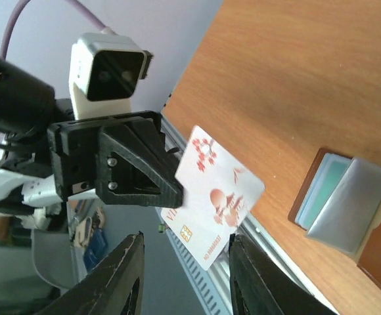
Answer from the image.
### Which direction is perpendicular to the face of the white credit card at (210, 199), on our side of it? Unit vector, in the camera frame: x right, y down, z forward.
[-0.70, 0.20, -0.68]

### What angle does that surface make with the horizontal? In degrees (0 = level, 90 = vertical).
26°

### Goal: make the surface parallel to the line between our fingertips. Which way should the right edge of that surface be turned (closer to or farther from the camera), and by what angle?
Turn it 45° farther from the camera

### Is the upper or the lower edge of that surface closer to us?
The upper edge

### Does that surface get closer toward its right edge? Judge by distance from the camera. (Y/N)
Y

